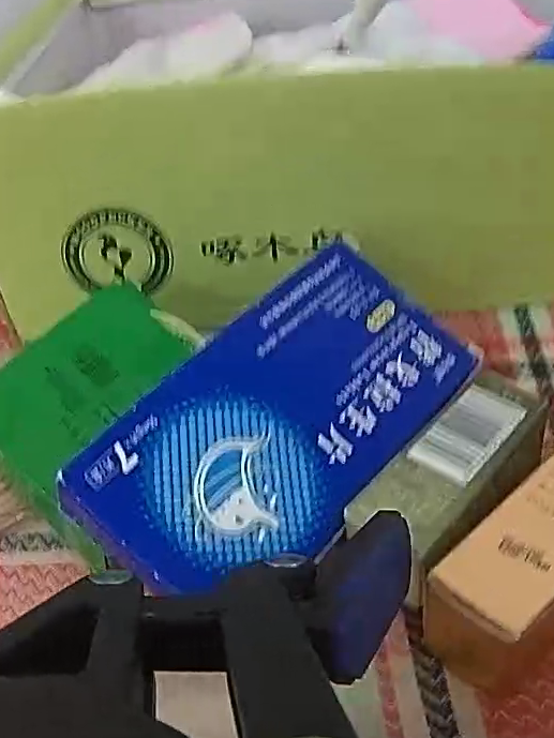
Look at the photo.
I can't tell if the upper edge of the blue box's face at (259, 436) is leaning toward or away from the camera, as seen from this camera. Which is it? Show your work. Normal (right, down, forward): (0.21, -0.50, -0.84)
Result: Away.
